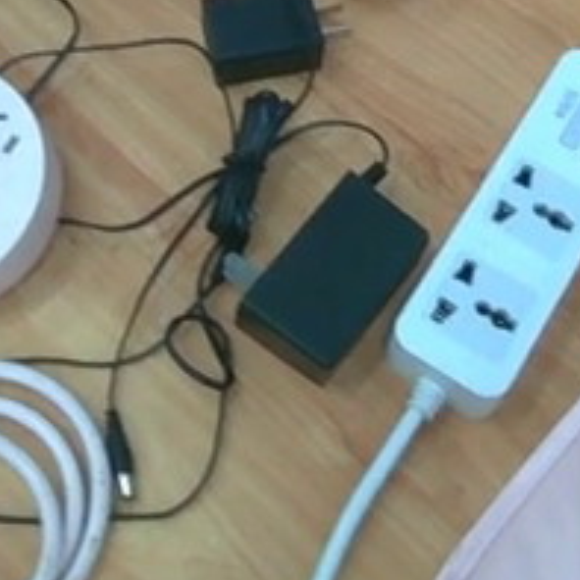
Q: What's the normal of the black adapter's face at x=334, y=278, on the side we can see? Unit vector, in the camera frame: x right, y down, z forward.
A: x=0.10, y=-0.31, z=-0.94
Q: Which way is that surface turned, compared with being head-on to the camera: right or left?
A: Right.
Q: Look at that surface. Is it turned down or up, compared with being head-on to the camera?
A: Up.
